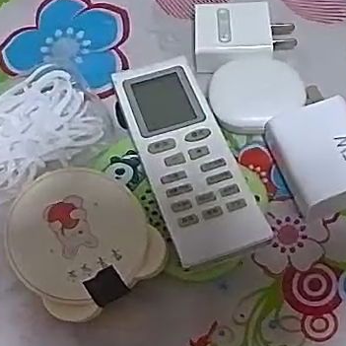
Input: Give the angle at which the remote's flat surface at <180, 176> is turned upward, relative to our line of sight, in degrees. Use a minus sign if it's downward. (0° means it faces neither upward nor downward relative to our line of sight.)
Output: 27
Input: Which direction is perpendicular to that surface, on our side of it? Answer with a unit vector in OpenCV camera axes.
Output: [-0.07, -0.46, -0.88]
